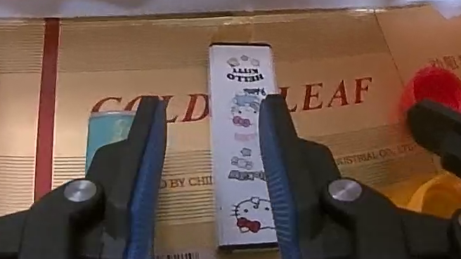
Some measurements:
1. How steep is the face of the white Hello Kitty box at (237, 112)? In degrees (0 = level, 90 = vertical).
3 degrees
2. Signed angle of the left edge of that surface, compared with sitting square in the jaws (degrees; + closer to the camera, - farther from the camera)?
3
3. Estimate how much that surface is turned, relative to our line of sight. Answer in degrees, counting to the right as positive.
6
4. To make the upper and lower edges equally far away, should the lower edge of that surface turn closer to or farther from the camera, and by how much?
turn it 25 degrees farther from the camera
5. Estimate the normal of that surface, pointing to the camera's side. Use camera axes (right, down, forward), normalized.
(0.09, -0.38, -0.92)
